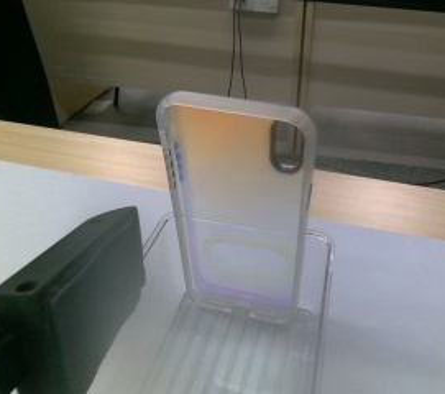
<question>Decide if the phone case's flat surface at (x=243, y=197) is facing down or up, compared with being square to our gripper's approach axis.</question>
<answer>down</answer>
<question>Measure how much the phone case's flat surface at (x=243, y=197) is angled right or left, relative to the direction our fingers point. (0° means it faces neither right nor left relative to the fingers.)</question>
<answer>11 degrees left</answer>
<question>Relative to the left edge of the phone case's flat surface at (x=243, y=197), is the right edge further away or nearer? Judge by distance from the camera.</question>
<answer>nearer</answer>
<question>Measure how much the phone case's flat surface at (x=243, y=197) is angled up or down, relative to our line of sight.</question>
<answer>40 degrees down</answer>
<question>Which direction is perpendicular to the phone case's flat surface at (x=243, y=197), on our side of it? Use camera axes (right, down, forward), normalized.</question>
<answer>(-0.28, 0.62, -0.73)</answer>
